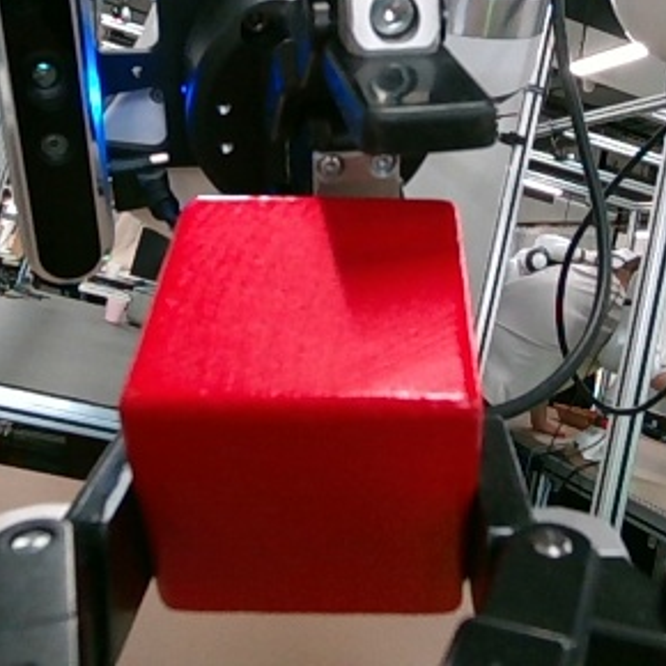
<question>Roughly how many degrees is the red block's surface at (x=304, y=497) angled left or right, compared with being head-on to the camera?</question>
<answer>Left by 4 degrees.</answer>
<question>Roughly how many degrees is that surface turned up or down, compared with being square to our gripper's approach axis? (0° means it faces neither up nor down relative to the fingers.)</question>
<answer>Down by 20 degrees.</answer>
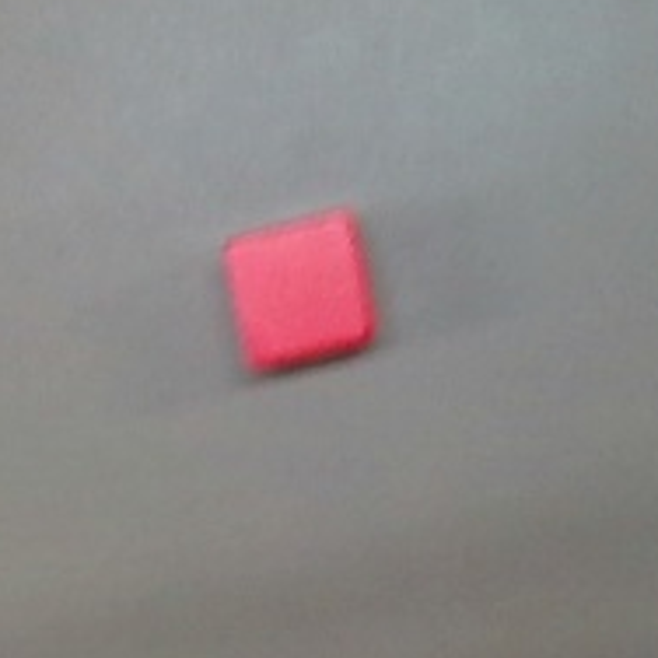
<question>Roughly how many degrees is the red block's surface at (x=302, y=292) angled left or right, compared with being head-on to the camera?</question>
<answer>Left by 3 degrees.</answer>
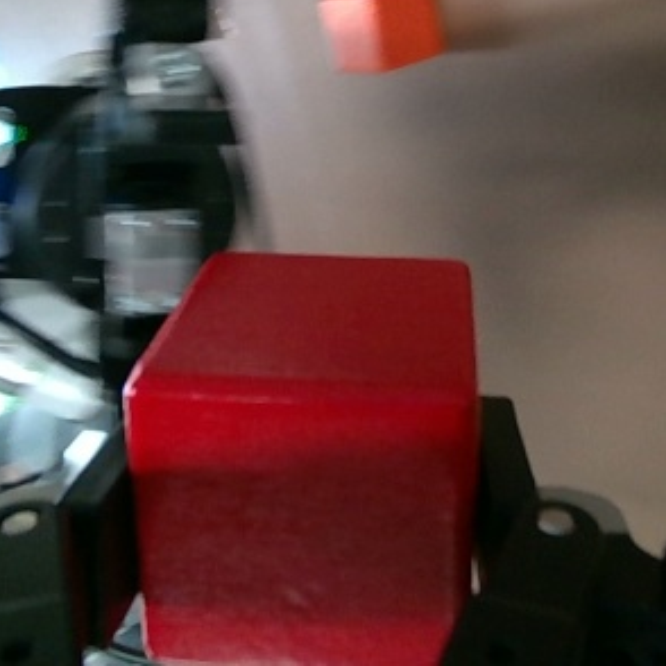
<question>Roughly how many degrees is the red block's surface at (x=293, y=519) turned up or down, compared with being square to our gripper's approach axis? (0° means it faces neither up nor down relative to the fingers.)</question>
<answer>Down by 4 degrees.</answer>
